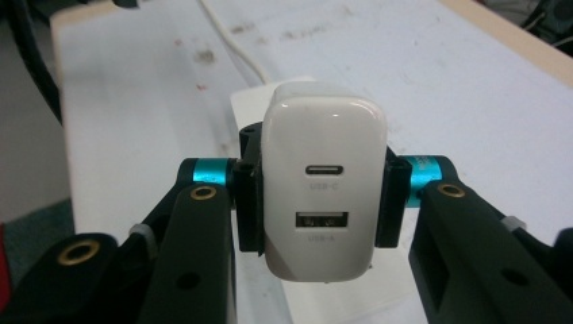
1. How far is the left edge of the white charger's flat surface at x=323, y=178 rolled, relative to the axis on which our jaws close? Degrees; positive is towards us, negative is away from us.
1
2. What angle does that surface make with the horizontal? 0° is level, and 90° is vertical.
51 degrees
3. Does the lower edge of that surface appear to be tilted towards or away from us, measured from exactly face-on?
away
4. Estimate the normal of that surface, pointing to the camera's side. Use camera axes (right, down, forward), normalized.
(0.02, 0.29, -0.96)
